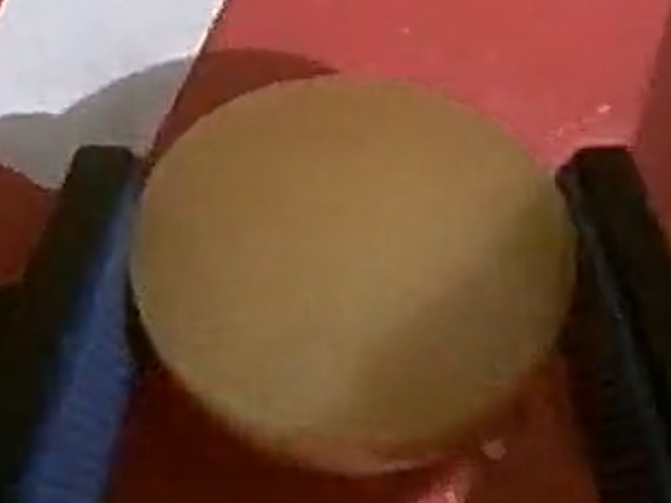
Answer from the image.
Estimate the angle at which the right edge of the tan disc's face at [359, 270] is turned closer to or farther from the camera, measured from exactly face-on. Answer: farther from the camera by 1 degree
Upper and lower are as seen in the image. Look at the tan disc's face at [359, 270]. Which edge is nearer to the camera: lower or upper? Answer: the lower edge
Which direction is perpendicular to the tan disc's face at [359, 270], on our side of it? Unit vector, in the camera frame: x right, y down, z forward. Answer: (0.01, -0.38, -0.93)
